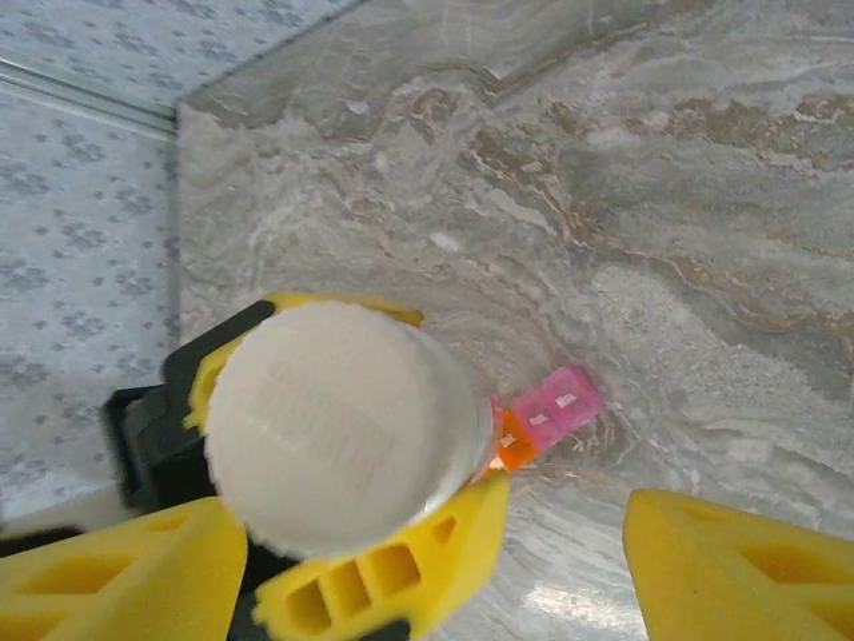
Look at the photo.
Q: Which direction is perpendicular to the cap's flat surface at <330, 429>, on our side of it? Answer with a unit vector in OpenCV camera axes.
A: x=-0.22, y=-0.23, z=-0.95
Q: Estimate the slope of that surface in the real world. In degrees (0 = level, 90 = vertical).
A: 26°
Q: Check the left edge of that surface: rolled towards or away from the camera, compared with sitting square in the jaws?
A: away from the camera
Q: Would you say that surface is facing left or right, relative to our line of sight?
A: left
